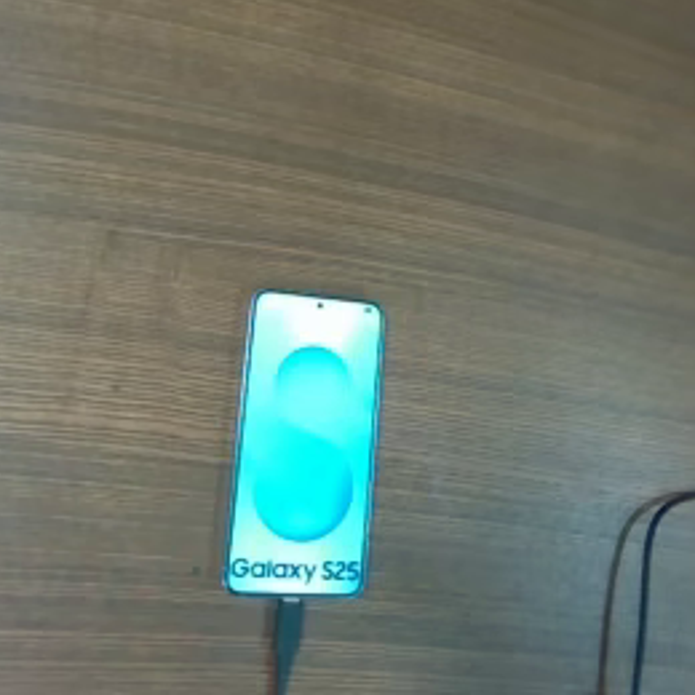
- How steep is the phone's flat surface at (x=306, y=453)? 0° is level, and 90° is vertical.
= 1°
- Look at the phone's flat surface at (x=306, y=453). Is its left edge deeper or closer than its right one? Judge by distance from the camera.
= Closer
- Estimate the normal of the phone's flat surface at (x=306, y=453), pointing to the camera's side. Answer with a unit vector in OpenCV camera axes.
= x=0.30, y=-0.03, z=-0.95
